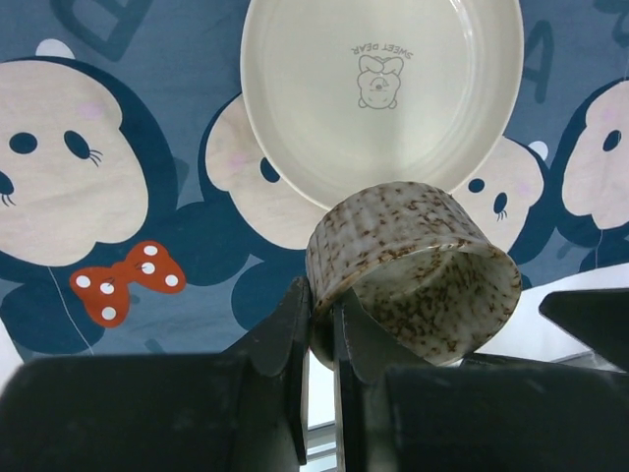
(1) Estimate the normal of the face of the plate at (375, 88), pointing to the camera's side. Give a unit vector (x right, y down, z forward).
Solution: (0.21, 0.37, -0.90)
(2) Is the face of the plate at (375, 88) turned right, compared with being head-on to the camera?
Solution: yes
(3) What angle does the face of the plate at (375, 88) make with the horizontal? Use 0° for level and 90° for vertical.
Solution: 0°
